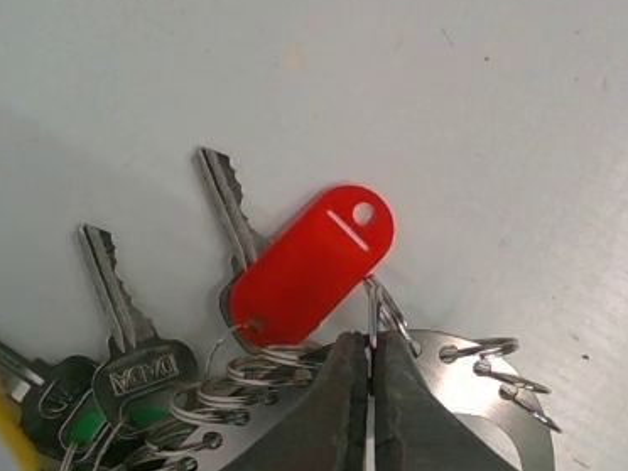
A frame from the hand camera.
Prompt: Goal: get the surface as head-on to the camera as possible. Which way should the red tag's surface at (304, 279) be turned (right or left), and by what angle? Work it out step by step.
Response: Normal (right, down, forward): [0.01, -0.01, -1.00]
Result: 0°

